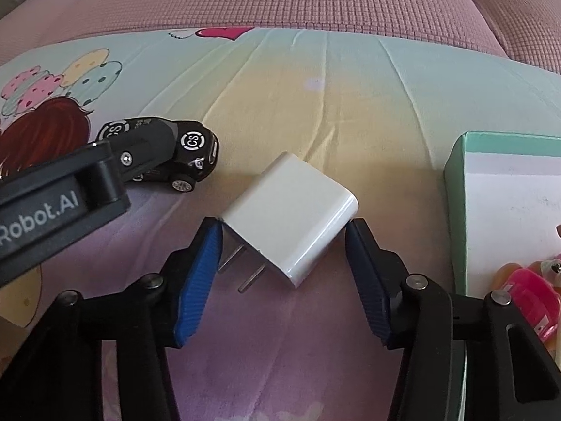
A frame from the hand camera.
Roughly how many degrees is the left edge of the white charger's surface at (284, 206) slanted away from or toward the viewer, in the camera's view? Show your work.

Normal (right, down, forward): x=-0.10, y=-0.40, z=-0.91
Result: 5 deg away

